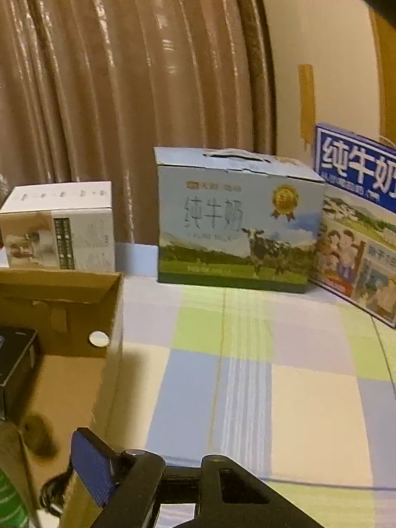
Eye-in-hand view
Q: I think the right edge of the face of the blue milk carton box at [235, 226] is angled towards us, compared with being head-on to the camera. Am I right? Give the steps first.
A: Normal (right, down, forward): [0.10, 0.48, -0.87]
Result: no
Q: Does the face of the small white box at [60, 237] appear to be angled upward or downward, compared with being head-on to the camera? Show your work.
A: Normal (right, down, forward): [0.18, 0.48, -0.86]
Result: downward
